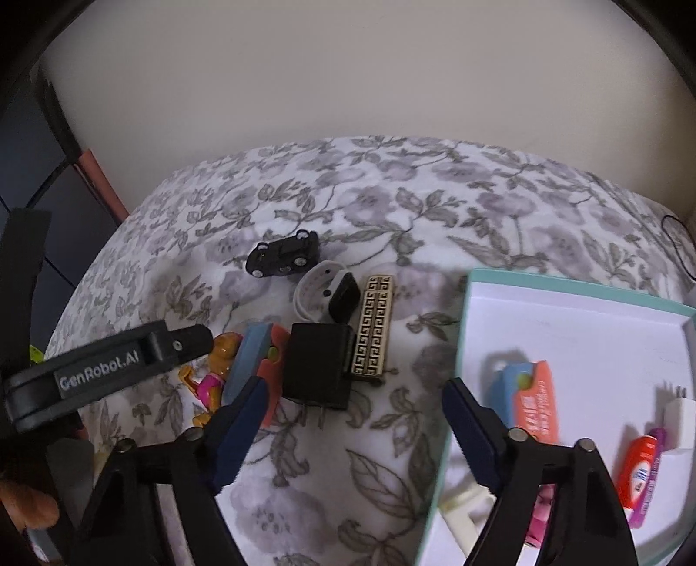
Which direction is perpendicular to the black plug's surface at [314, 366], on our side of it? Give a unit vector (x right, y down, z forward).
(-0.26, -0.49, -0.83)

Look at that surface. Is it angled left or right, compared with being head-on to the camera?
left

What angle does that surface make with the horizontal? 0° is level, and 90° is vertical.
7 degrees

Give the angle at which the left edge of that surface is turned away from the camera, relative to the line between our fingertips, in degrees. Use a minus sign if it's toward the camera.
14

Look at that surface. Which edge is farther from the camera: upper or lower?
upper

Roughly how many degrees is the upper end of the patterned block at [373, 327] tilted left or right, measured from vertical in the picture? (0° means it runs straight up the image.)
right by 7 degrees

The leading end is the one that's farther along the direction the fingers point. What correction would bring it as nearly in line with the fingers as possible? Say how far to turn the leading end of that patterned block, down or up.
turn it down by 45 degrees

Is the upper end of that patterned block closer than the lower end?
nope

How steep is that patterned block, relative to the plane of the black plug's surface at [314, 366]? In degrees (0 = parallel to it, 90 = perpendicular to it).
7 degrees

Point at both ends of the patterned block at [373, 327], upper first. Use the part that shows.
[379, 273] and [366, 381]

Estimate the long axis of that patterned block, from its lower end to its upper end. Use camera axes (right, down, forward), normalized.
(0.15, -0.80, 0.57)

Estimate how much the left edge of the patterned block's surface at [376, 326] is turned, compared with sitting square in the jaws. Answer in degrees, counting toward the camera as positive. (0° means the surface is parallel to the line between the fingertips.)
-11

